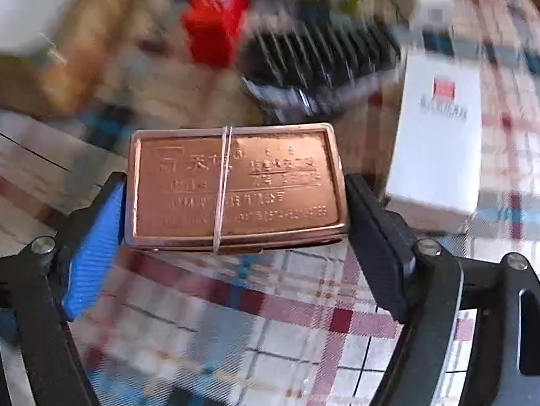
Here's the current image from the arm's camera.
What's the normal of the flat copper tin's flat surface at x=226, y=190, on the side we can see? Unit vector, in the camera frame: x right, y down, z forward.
(0.08, -0.32, -0.94)
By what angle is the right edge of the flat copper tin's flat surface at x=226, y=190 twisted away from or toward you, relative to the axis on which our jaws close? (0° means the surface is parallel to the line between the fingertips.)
1 degree toward
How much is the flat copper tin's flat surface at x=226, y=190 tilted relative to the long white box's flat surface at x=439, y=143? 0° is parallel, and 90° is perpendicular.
5 degrees
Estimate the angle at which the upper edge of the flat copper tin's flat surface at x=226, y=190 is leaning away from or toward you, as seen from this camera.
21 degrees away
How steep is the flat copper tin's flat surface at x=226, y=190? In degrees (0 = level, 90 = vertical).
3 degrees
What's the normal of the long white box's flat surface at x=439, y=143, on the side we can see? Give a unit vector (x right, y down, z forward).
(-0.01, -0.30, -0.95)
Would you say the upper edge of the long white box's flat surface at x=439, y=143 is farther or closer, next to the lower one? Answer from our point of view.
farther
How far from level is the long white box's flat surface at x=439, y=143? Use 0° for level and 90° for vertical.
2 degrees
